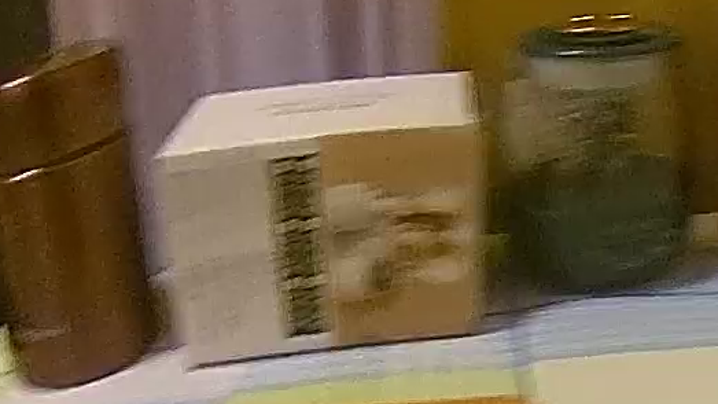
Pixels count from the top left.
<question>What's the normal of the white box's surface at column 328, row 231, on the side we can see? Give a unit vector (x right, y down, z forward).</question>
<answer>[-0.05, 0.29, -0.96]</answer>
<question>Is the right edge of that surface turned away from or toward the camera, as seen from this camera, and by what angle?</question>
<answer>Toward by 5 deg.</answer>
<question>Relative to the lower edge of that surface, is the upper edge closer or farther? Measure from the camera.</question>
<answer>Closer.</answer>
